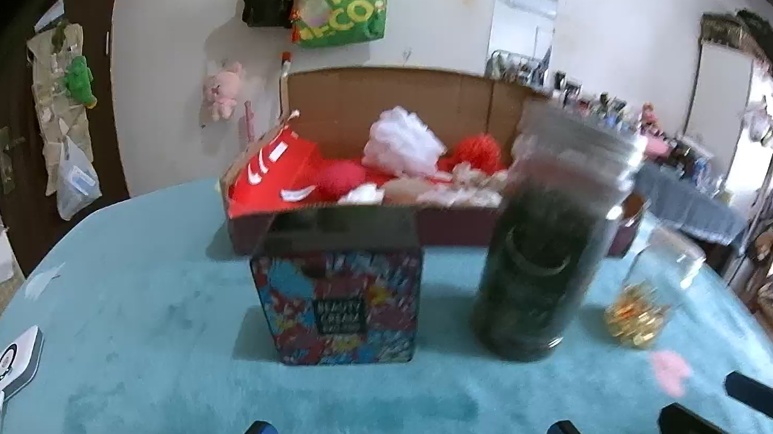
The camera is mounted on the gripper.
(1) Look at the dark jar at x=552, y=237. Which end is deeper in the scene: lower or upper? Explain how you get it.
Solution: Ends: upper x=586, y=113; lower x=505, y=358
Axis, lower to upper (right, down, forward): x=0.06, y=-0.92, z=-0.38
Result: Lower.
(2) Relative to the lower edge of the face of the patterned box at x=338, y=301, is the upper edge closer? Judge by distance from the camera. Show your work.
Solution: Normal (right, down, forward): x=0.05, y=0.42, z=-0.90
Result: Yep.
